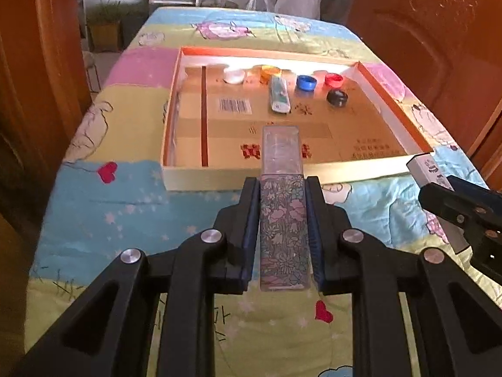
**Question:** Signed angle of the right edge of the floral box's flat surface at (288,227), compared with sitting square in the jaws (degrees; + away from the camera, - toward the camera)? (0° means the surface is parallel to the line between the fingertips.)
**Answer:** 4

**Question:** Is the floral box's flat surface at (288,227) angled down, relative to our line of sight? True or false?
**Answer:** false

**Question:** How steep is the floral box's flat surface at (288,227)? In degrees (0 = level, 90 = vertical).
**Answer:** 13 degrees

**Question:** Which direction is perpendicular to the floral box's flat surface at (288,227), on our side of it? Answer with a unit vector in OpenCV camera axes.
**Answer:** (-0.03, -0.42, -0.91)

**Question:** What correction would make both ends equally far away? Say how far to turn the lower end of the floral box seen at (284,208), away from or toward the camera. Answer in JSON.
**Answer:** {"turn": "away", "degrees": 24}

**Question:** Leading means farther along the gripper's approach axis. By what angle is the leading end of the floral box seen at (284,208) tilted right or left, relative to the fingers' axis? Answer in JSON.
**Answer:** {"direction": "left", "degrees": 1}

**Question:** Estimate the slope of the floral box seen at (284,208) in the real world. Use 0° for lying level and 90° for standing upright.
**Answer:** 9 degrees

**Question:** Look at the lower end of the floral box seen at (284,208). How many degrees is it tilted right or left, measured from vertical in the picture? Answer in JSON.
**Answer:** {"direction": "right", "degrees": 2}

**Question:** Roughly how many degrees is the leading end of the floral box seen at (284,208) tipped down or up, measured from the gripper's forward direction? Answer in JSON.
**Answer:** {"direction": "up", "degrees": 33}

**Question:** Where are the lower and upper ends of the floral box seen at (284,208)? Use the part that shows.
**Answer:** (286,290) and (282,125)

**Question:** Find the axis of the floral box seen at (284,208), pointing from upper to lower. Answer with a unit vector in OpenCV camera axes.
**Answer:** (-0.04, 0.90, -0.44)

